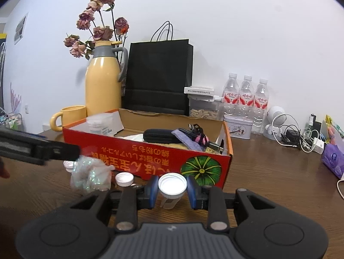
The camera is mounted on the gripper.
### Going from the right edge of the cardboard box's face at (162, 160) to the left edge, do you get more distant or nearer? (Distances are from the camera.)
more distant

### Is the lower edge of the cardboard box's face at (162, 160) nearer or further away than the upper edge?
further away

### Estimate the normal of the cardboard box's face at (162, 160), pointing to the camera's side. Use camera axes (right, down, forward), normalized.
[-0.26, 0.30, -0.92]

